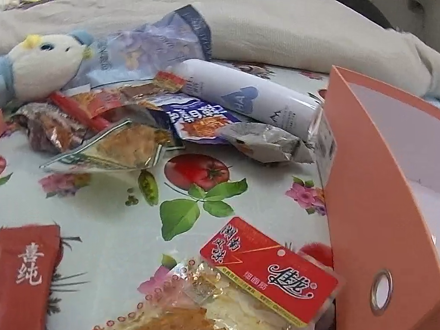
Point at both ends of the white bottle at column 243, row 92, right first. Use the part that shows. column 313, row 122 and column 170, row 69
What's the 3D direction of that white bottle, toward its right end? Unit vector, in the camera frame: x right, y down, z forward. [0.85, 0.40, -0.34]
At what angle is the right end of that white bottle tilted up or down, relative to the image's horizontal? Down by 20°.
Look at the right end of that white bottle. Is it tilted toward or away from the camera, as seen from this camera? Toward.
